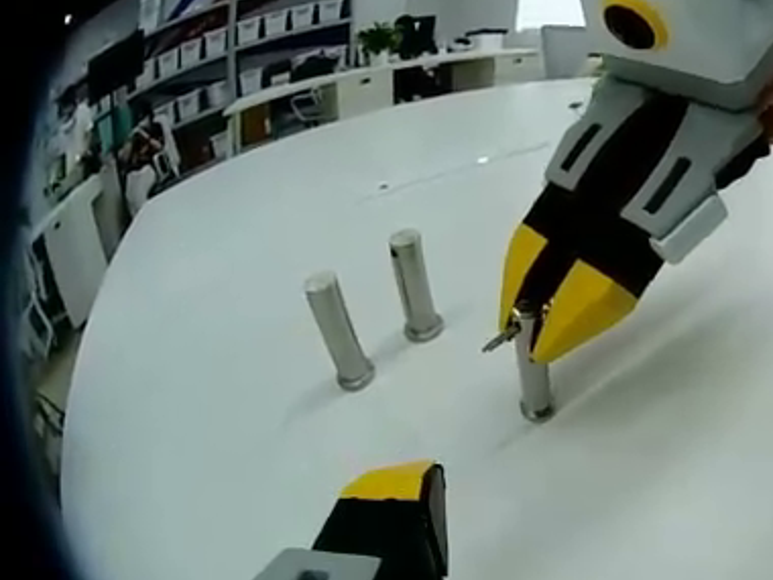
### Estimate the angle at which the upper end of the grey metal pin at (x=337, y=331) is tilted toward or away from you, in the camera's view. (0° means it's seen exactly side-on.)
toward me by 33°

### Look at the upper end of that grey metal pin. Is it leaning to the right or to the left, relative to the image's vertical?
to the left

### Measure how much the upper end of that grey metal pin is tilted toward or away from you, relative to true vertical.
away from me by 1°

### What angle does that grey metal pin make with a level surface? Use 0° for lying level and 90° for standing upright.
89°

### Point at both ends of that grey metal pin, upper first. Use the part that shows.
(x=316, y=273) and (x=362, y=388)

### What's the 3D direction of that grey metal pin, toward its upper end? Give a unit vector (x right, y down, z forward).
(-0.26, -0.83, -0.49)

